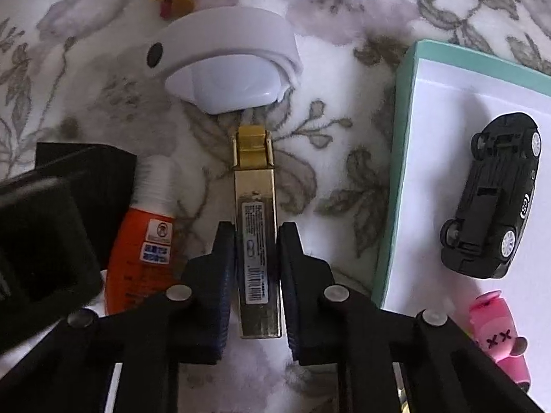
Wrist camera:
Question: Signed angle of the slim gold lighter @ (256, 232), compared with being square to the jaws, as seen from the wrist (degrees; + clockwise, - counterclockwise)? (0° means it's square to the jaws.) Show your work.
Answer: Ends: upper (253, 125); lower (259, 338)
Axis, lower to upper (right, down, forward): [-0.04, -1.00, -0.01]
Fingers: [-0.07, -0.43, 0.90]
Result: -2

